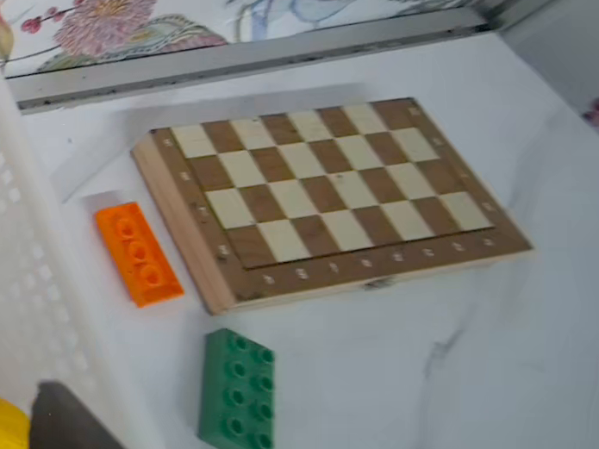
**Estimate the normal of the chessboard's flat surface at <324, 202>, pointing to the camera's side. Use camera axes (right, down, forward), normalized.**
x=0.62, y=-0.41, z=-0.67

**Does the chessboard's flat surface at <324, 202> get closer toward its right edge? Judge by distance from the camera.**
No

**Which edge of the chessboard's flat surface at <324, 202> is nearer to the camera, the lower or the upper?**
Lower

